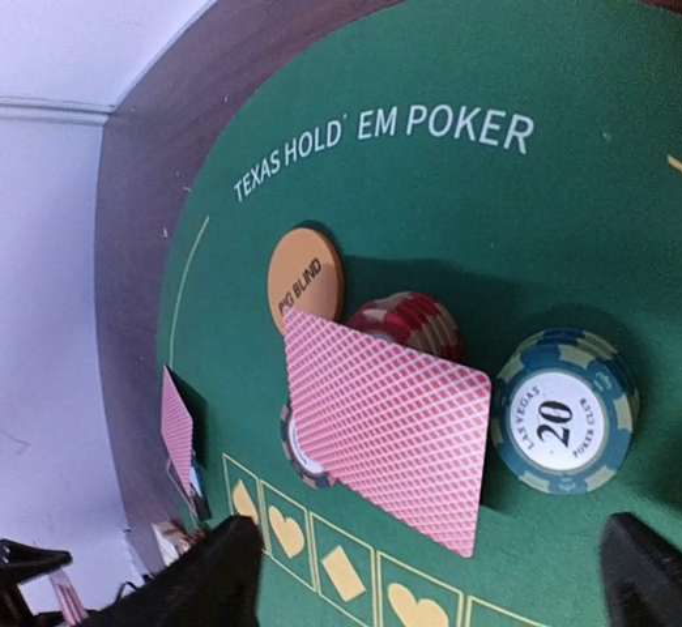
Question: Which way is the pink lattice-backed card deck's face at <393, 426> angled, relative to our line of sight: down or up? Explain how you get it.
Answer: Normal (right, down, forward): [-0.76, 0.19, -0.62]
Result: Down

